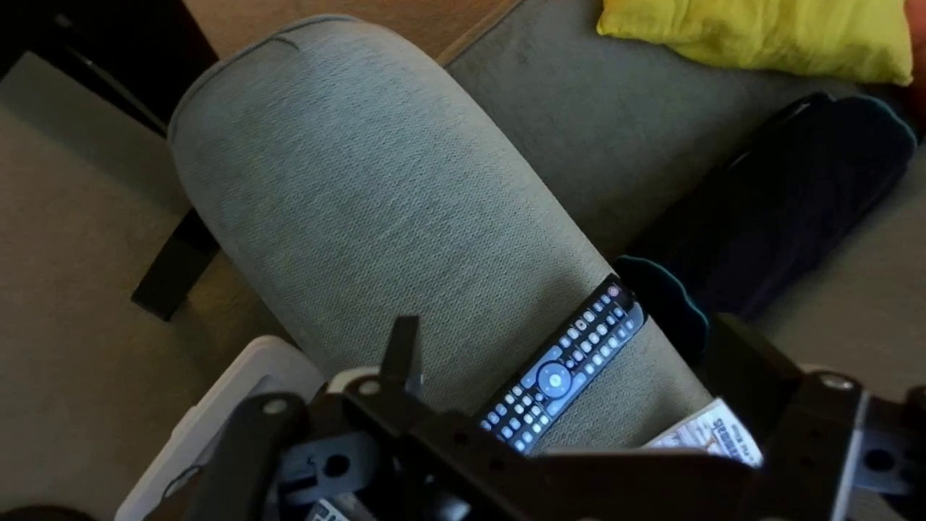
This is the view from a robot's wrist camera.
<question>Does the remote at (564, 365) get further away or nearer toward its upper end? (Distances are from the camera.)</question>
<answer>further away</answer>
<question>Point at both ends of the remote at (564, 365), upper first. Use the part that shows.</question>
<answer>(632, 290) and (495, 441)</answer>
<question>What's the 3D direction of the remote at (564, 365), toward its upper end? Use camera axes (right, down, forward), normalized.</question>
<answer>x=0.70, y=-0.67, z=0.23</answer>
